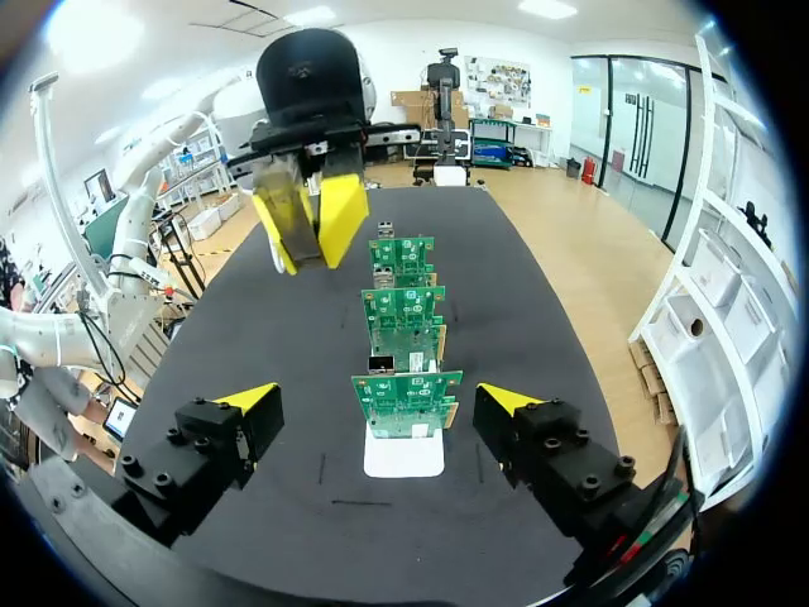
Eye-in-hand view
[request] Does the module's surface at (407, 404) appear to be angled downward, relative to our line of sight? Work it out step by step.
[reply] Normal (right, down, forward): (0.02, 0.69, -0.72)
Result: Yep
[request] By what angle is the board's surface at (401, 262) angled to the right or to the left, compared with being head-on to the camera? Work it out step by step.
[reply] Normal (right, down, forward): (0.01, 0.68, -0.73)
Result: 0°
